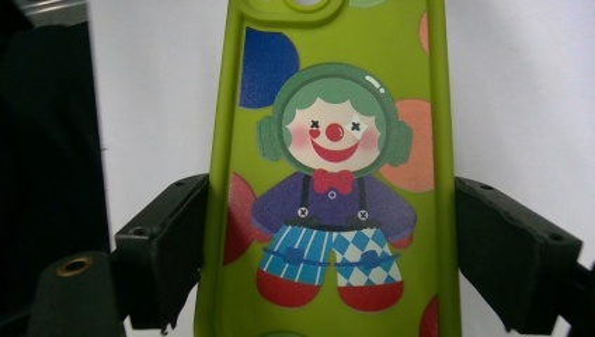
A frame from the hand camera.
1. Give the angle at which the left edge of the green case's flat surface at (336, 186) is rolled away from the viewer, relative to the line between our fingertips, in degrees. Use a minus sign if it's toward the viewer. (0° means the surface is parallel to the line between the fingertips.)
1
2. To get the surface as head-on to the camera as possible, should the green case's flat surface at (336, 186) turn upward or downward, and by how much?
turn it down by 8 degrees
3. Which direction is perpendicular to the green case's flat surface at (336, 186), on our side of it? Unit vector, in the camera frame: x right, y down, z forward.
[-0.01, -0.19, -0.98]
